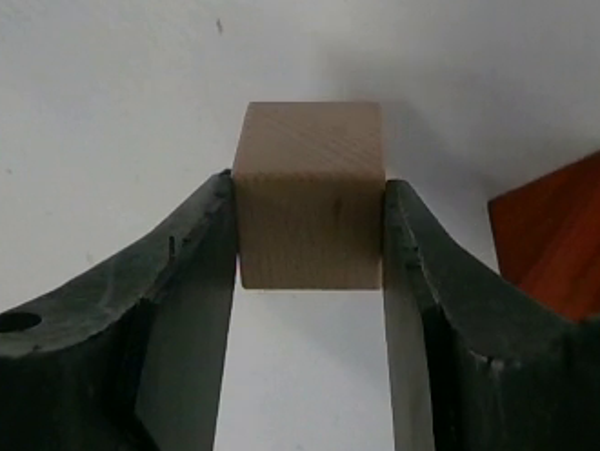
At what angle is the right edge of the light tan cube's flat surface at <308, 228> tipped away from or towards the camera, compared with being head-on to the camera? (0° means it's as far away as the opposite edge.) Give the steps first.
Normal (right, down, forward): [-0.05, 0.58, -0.82]
Result: 3° towards

